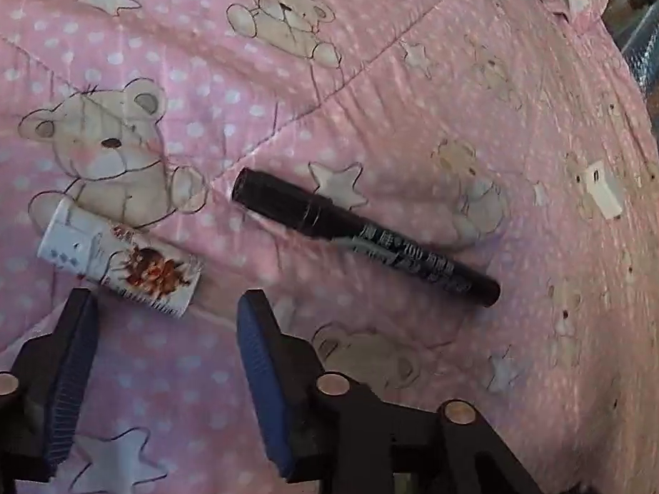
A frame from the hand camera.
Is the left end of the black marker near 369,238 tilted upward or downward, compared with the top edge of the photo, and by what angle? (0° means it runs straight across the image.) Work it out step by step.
Ends: left 235,180; right 498,298
Result: up by 24 deg
